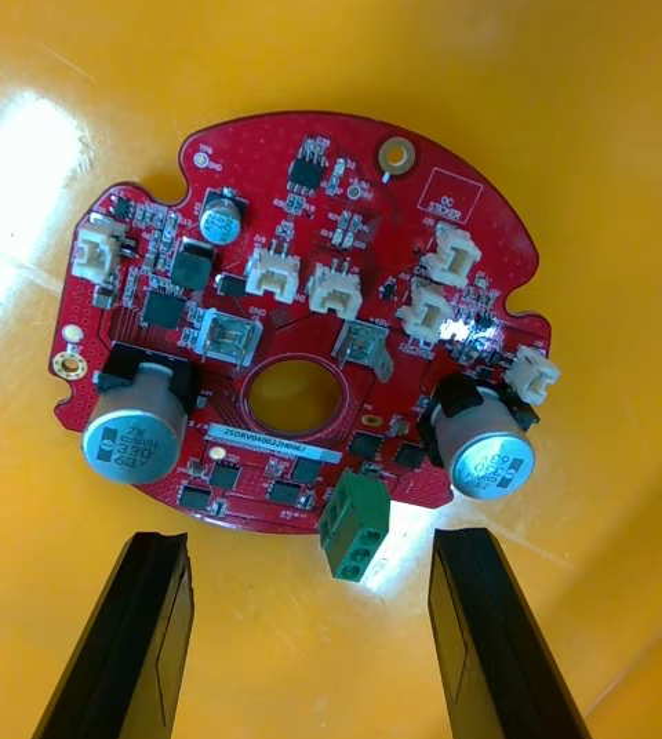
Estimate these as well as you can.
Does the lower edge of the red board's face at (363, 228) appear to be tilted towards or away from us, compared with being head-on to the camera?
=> away
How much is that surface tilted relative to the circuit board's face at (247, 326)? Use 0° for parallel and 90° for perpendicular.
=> 1°
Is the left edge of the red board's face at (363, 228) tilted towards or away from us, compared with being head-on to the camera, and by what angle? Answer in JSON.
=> {"direction": "towards", "degrees": 9}
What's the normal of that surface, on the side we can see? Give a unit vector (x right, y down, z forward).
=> x=0.10, y=0.53, z=-0.84
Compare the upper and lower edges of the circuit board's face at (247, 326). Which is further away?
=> lower
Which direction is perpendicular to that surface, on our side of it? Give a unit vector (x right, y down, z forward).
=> x=0.10, y=0.54, z=-0.84
